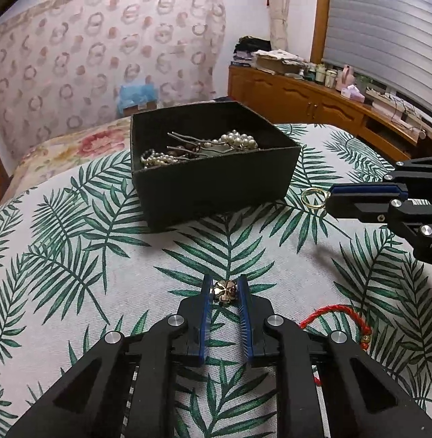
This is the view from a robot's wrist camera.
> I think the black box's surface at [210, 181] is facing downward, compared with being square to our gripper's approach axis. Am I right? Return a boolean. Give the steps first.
Normal (right, down, forward): (0.34, 0.71, -0.62)
Fingers: (0.03, -0.22, 0.98)
Result: true
